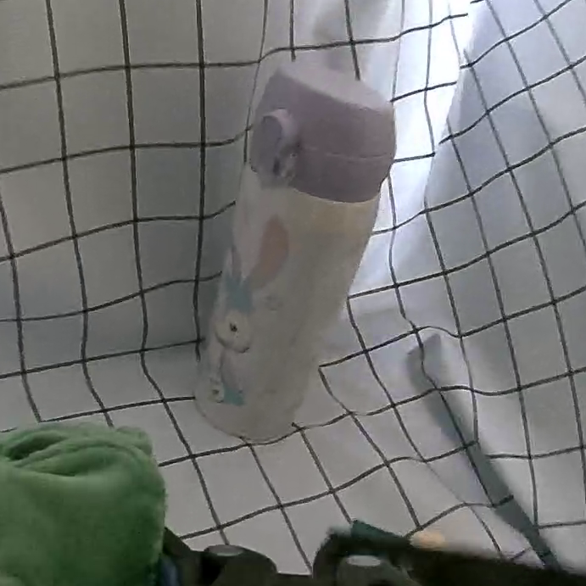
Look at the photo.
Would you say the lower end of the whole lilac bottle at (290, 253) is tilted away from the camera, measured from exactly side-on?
Yes.
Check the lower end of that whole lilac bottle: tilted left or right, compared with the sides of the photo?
Left.
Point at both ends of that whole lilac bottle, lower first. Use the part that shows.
(227, 434) and (337, 69)
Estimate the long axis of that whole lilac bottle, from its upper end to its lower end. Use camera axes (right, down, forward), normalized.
x=-0.29, y=0.80, z=0.52
